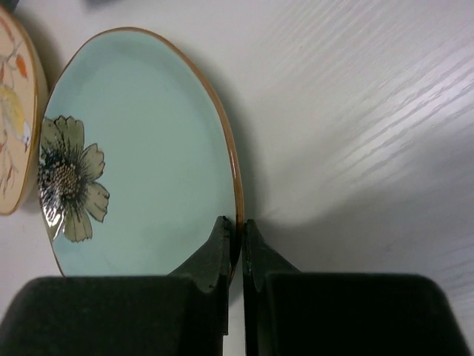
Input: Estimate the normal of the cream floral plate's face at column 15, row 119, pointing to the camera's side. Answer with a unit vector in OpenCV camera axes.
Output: x=-0.55, y=0.07, z=-0.83
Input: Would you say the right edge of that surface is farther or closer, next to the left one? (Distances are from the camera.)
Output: Closer
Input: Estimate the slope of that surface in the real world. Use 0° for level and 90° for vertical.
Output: 1 deg
